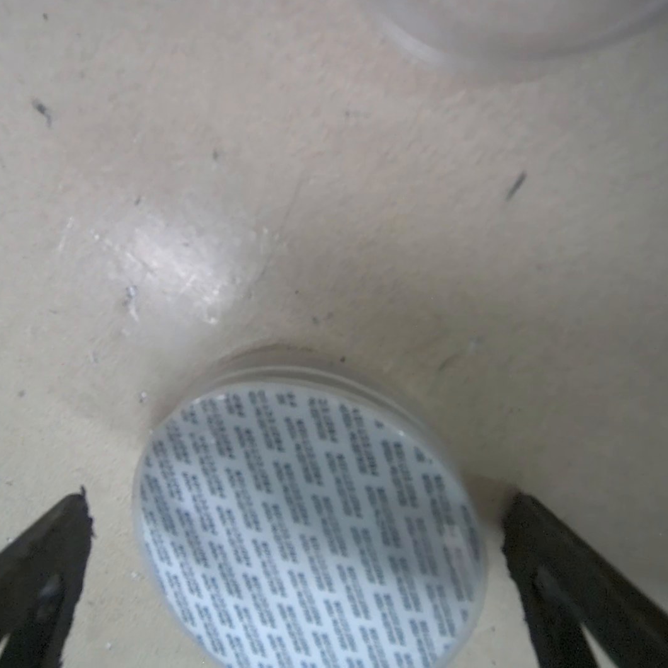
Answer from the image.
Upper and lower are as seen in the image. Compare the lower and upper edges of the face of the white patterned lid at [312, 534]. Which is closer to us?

upper

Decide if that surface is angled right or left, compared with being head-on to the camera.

left

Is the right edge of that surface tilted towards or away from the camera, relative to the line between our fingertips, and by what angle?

10° towards

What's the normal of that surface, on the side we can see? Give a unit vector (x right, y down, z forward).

[-0.10, 0.40, -0.91]

